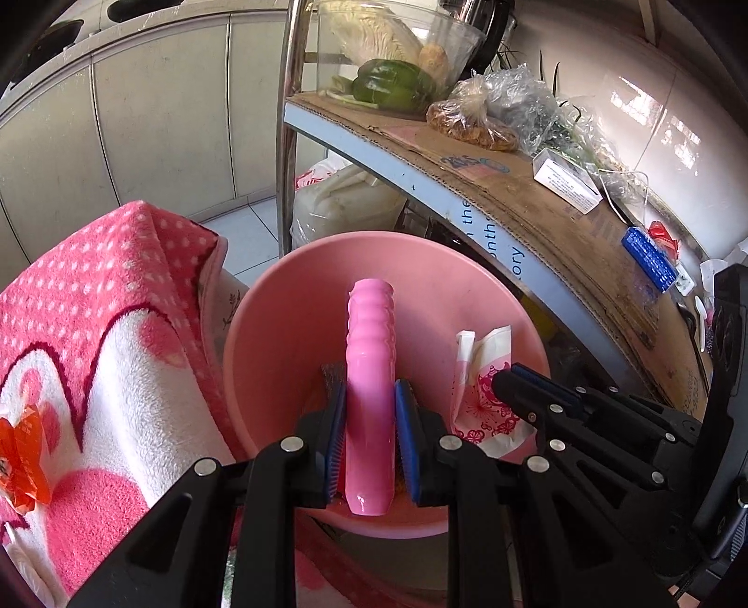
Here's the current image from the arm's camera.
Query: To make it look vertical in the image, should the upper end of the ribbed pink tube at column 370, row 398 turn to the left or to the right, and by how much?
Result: Turn it right by 1°.
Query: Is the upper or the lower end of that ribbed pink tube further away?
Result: Upper.
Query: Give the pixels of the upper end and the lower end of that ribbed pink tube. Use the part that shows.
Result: column 369, row 278 and column 372, row 516
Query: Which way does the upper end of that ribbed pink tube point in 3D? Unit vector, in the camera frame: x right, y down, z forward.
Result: [-0.01, -0.87, 0.50]
